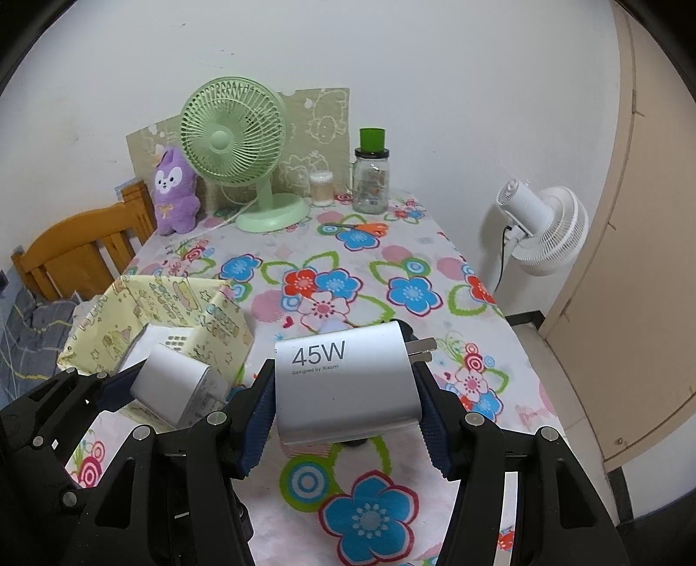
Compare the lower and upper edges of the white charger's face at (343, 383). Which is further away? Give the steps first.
Normal (right, down, forward): (-0.10, -0.69, -0.72)
Result: upper
